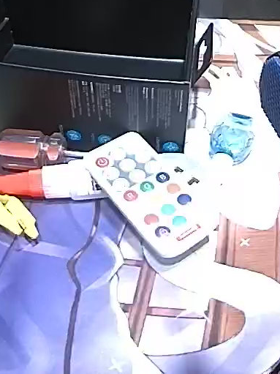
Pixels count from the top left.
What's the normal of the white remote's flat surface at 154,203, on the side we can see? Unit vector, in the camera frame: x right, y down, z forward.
x=0.03, y=-0.55, z=-0.84
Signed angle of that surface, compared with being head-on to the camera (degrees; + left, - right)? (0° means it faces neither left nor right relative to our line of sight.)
-3
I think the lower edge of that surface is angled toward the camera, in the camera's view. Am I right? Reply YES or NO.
YES
